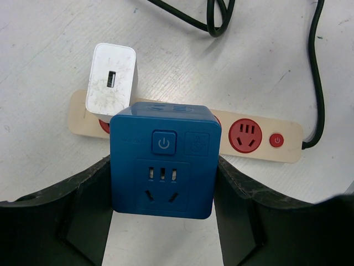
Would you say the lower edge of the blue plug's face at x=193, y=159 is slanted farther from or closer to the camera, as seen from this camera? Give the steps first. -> Normal (right, down, forward): x=-0.04, y=0.26, z=-0.97
Result: farther
